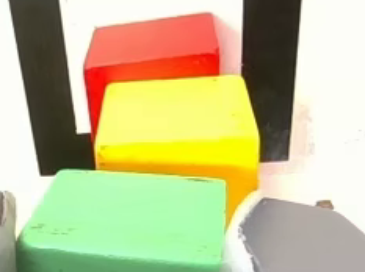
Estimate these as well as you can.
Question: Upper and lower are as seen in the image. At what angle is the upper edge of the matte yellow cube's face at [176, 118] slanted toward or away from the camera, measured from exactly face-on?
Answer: Away by 65°.

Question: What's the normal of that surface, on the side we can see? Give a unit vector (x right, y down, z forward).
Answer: (-0.04, -0.89, -0.45)

